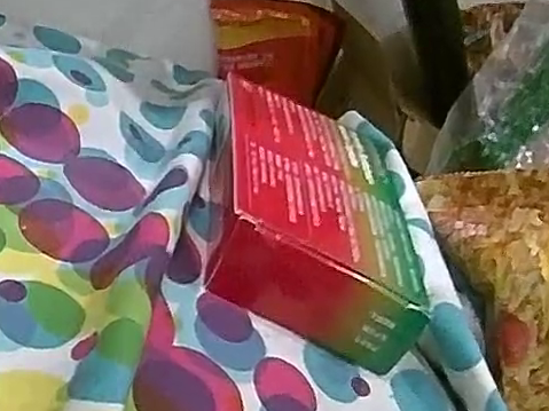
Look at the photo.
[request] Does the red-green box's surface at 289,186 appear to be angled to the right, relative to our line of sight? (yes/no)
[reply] Yes
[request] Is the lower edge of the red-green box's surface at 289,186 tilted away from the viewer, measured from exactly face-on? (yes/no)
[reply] No
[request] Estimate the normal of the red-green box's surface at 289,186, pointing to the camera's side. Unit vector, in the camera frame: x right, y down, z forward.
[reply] (0.42, -0.77, -0.48)
